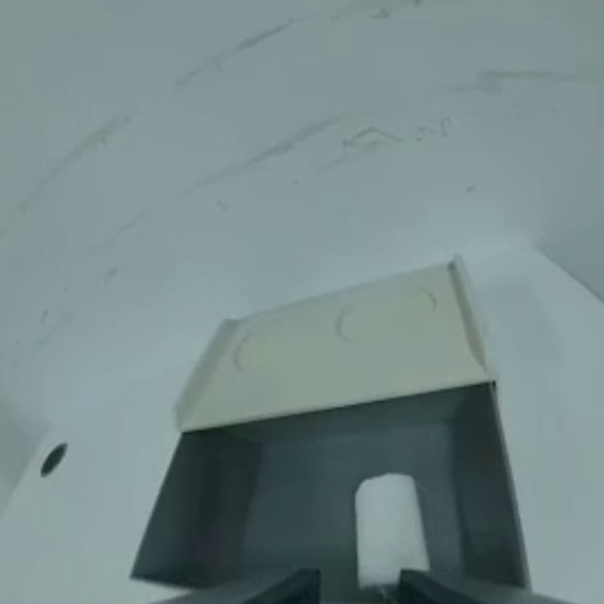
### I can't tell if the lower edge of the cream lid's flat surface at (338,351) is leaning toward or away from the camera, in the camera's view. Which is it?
toward the camera

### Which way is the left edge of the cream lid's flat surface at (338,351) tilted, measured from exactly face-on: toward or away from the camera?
away from the camera

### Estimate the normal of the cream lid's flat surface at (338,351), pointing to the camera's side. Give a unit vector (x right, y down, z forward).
[-0.42, -0.80, -0.42]

